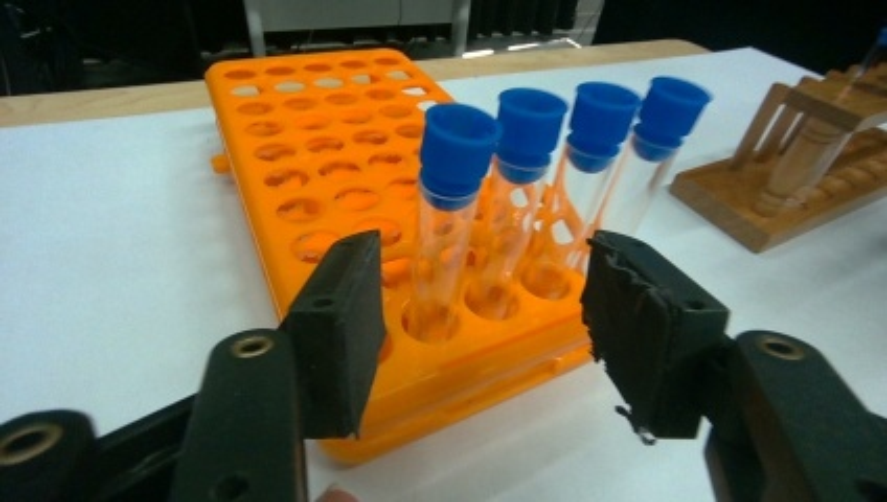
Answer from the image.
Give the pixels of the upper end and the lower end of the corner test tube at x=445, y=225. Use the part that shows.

x=460, y=104 and x=430, y=342

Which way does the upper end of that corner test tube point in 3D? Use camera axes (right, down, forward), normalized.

[0.09, -0.68, -0.73]

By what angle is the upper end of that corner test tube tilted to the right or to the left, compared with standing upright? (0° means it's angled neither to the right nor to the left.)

0°

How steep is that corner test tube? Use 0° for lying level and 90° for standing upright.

86°

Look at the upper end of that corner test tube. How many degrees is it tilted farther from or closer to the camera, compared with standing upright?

4° closer

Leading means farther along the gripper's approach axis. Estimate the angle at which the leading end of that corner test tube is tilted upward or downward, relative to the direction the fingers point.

61° down

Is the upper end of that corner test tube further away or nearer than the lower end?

nearer

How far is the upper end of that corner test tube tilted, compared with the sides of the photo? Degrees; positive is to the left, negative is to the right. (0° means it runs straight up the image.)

-7

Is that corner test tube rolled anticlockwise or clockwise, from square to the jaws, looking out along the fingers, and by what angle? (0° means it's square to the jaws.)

6° clockwise

